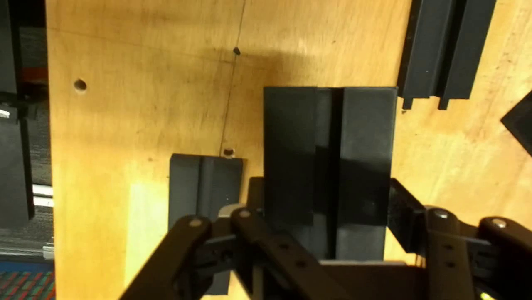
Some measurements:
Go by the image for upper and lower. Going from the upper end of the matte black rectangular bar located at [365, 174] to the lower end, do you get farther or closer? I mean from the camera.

farther

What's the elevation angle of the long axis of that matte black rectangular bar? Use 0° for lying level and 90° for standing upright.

10 degrees

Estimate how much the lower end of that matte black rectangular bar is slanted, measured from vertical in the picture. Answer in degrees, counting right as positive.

-4

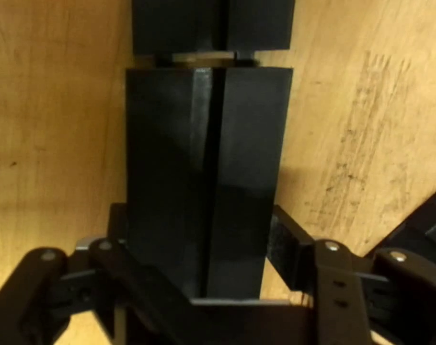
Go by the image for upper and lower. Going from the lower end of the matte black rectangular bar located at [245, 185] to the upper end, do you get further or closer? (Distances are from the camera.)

closer

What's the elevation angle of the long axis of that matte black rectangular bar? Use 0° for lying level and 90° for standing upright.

1 degree

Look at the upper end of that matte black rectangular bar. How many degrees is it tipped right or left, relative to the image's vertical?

6 degrees right

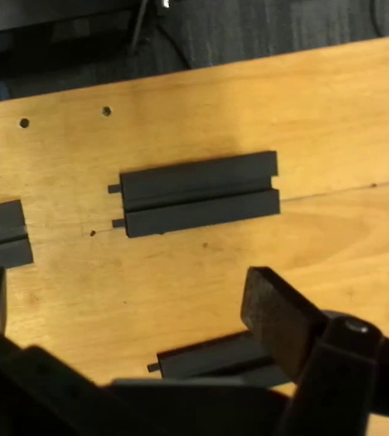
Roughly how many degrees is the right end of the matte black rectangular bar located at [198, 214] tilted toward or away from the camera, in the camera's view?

19 degrees away from the camera

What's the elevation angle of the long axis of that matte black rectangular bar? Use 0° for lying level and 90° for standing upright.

1 degree

